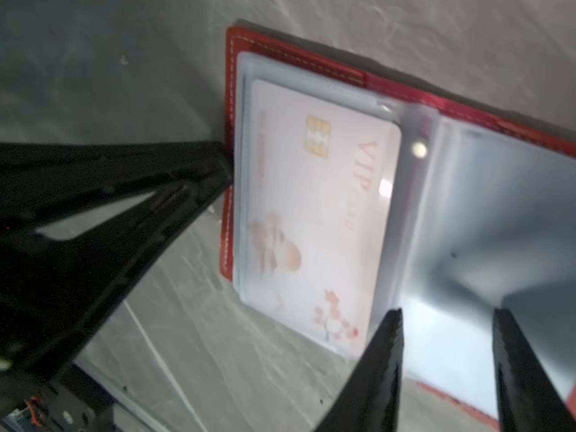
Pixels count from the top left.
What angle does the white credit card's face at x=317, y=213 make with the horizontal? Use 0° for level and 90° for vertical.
1°
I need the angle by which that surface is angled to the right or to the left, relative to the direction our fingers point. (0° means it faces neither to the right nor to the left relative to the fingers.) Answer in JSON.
{"direction": "left", "degrees": 18}
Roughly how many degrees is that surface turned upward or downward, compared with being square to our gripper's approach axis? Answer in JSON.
{"direction": "up", "degrees": 13}
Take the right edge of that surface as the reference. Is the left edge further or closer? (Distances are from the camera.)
further
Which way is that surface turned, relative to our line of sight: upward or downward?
down
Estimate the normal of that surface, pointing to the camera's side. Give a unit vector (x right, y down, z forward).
x=-0.67, y=0.38, z=-0.64
